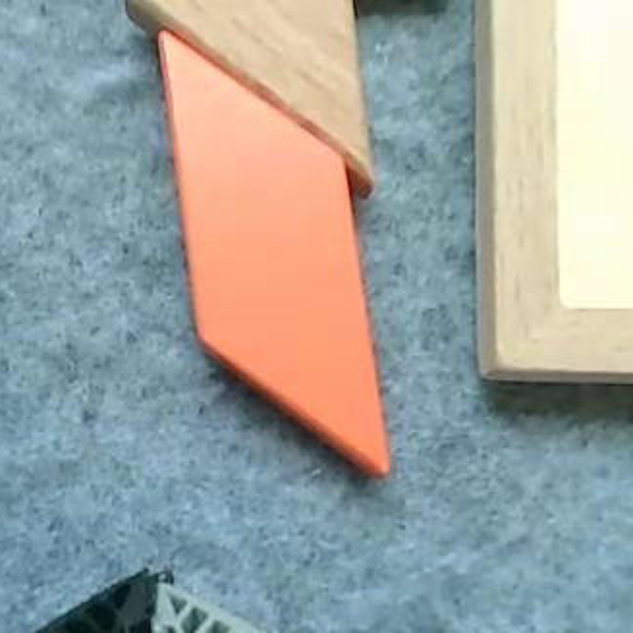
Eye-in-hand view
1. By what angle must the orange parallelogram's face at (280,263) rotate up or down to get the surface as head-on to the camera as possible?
Turn it 17 deg down.
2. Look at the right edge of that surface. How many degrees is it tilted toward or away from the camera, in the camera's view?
4 deg away.
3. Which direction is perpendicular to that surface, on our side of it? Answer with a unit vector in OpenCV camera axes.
x=0.11, y=-0.23, z=-0.97
